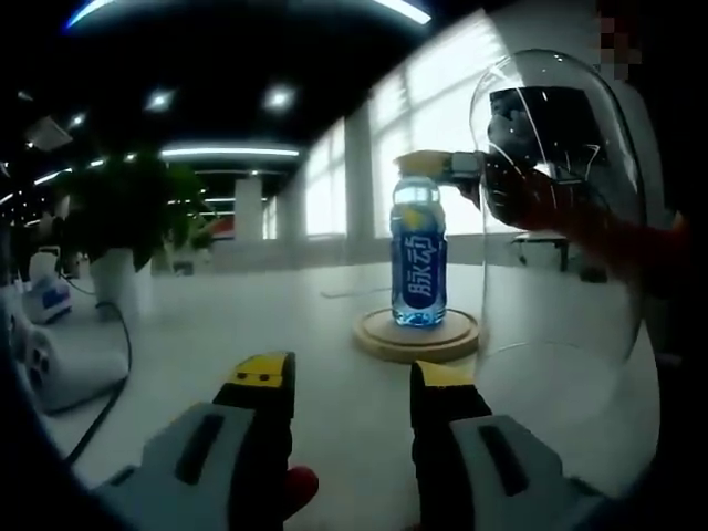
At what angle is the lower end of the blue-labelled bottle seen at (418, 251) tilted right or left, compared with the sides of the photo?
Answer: 1 deg right
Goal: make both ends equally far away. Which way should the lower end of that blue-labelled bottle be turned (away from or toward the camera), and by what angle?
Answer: Turn it 4 deg toward the camera
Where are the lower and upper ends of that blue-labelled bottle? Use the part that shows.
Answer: (417, 326) and (415, 176)
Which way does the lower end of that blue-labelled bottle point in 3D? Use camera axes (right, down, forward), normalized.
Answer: (0.03, 0.99, 0.12)
